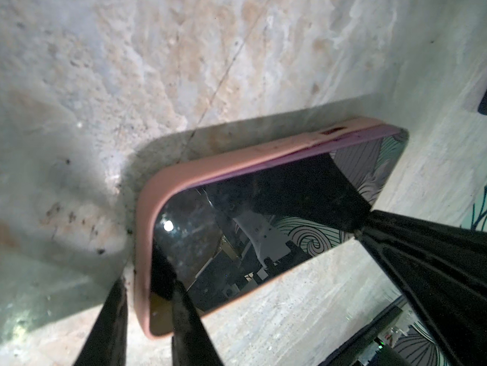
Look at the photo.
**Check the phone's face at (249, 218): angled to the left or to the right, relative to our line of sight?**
right

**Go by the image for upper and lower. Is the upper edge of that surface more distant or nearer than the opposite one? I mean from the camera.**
nearer

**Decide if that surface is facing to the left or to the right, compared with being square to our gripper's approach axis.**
right

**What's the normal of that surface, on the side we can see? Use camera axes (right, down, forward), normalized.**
(0.66, 0.46, -0.59)

